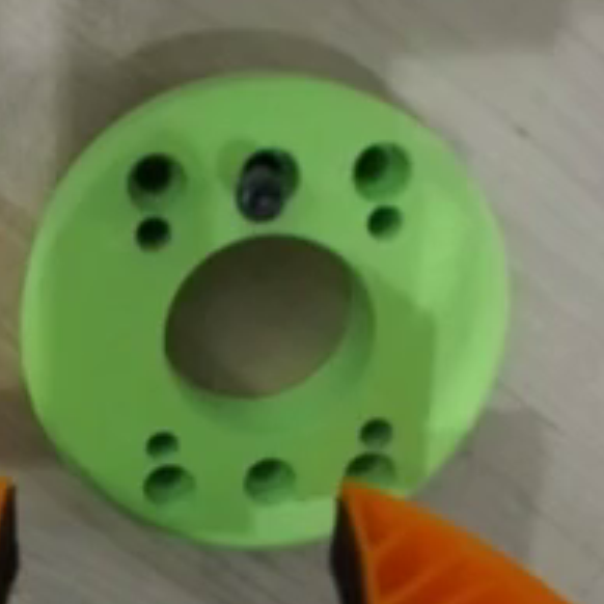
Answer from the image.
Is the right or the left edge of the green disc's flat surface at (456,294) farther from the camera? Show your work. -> Normal (right, down, forward): (0.18, 0.31, -0.93)
Result: The right edge.
